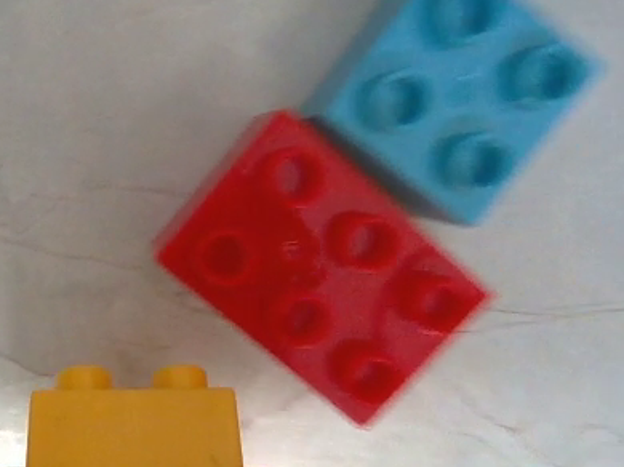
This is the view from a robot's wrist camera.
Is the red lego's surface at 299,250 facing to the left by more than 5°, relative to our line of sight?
no
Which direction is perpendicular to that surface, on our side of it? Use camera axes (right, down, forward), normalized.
[0.29, 0.13, -0.95]
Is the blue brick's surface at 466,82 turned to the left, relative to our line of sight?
no
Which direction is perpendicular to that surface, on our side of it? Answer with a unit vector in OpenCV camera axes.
[0.29, 0.12, -0.95]
